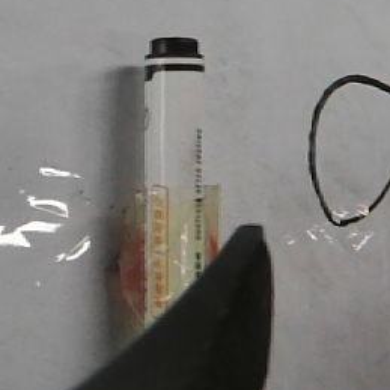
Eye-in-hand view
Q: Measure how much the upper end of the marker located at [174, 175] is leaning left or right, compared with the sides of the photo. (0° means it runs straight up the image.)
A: 0°.
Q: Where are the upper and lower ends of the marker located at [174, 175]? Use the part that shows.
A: [174, 38] and [173, 320]
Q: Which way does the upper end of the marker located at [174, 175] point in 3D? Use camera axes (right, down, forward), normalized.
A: x=-0.02, y=-1.00, z=-0.02
